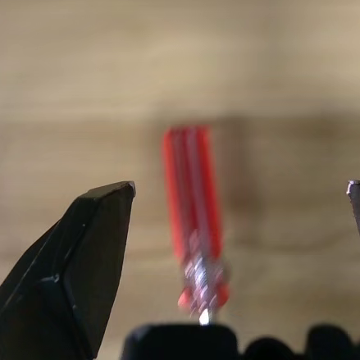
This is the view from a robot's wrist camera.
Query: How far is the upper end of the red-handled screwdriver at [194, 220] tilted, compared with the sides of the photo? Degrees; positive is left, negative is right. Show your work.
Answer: Ends: upper [181, 126]; lower [208, 323]
Result: 8
